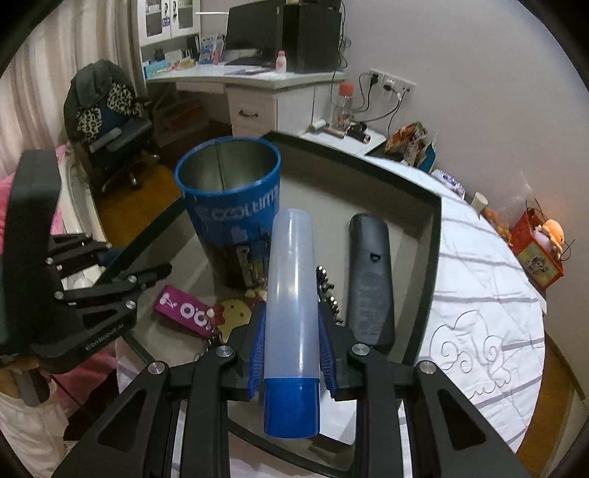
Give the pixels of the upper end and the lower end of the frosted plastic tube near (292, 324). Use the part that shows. (291, 209) and (292, 438)
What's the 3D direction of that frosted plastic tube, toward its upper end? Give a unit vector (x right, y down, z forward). [-0.01, -0.75, 0.66]
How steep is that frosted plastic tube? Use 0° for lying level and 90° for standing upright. 3 deg
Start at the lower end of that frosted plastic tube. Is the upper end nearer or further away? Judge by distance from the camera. further away
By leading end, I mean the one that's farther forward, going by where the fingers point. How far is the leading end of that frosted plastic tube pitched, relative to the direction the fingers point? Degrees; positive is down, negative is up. -37
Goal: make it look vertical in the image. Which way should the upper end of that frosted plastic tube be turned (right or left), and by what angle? 0 deg
